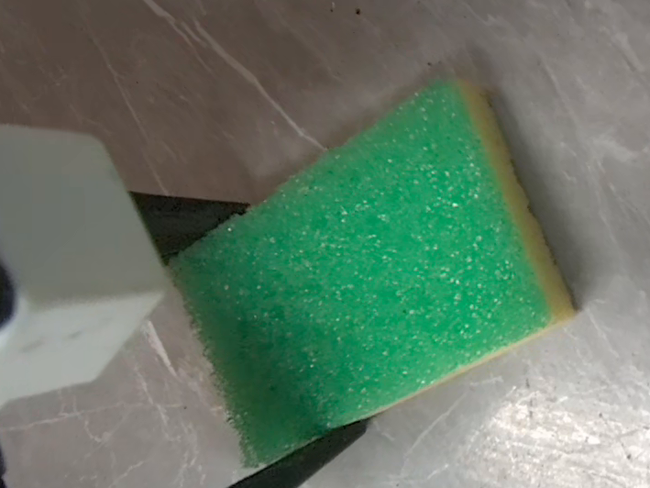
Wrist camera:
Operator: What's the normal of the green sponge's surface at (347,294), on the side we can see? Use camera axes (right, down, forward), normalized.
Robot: (-0.69, 0.11, -0.72)
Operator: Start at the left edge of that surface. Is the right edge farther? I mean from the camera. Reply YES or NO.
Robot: NO
